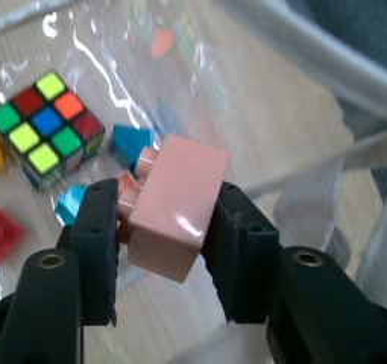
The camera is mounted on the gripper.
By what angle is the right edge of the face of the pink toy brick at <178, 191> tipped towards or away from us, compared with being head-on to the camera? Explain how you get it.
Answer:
Normal (right, down, forward): x=0.16, y=-0.55, z=-0.82
Result: Away by 8 degrees
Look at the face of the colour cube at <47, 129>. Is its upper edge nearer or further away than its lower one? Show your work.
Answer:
Normal (right, down, forward): x=0.36, y=-0.21, z=-0.91
Result: Further away
